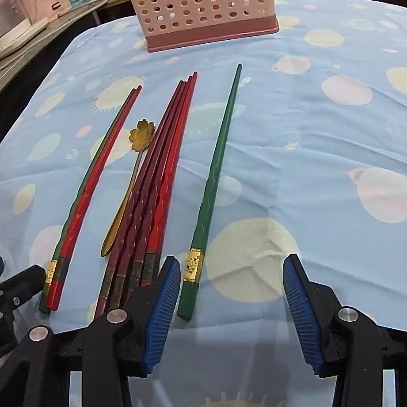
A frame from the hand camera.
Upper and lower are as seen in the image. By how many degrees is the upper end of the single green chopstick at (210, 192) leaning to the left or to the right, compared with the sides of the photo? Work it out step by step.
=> Ends: upper (240, 64); lower (184, 321)
Result: To the right by 12 degrees
